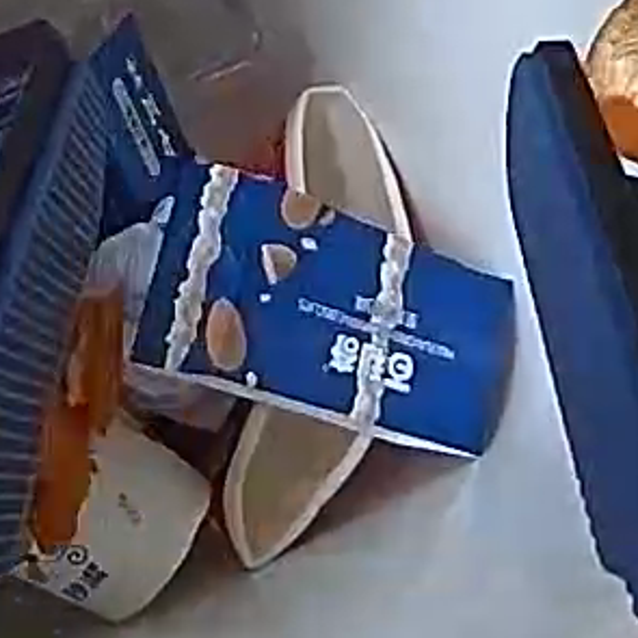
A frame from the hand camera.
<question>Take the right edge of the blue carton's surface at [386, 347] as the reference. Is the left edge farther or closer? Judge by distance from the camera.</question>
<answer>Closer</answer>
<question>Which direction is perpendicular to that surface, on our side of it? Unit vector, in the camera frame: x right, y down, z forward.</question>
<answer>(0.54, -0.04, -0.84)</answer>
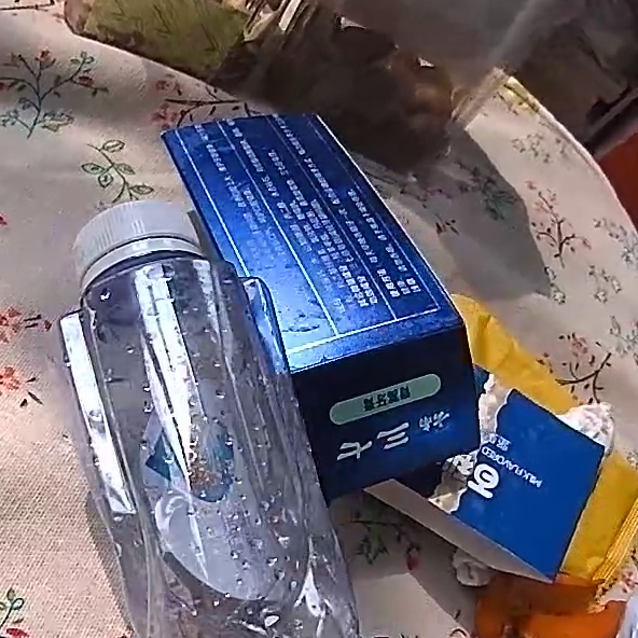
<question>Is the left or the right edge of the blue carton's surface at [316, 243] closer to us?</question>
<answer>The left edge</answer>
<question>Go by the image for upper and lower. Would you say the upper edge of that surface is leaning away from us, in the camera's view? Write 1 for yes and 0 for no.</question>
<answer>1</answer>
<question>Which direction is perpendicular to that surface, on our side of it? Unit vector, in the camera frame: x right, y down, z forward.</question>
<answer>(0.12, -0.60, -0.79)</answer>
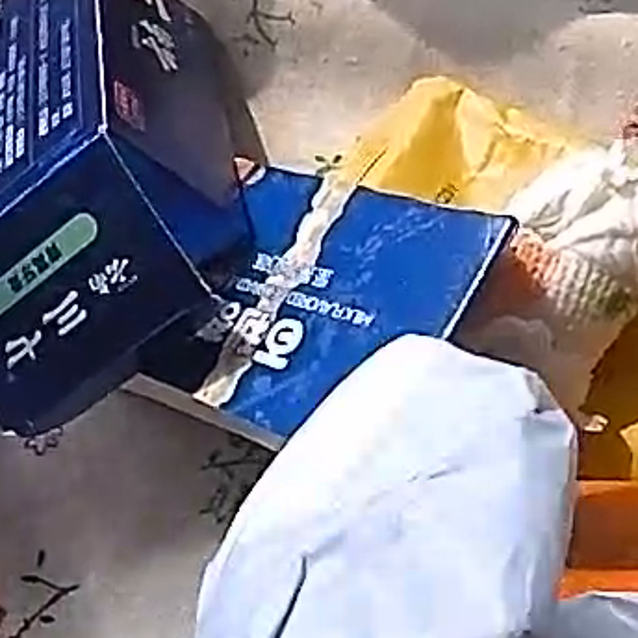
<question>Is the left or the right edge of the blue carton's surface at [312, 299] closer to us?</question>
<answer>The right edge</answer>
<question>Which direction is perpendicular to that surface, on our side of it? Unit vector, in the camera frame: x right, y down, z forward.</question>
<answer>(-0.49, -0.50, -0.71)</answer>
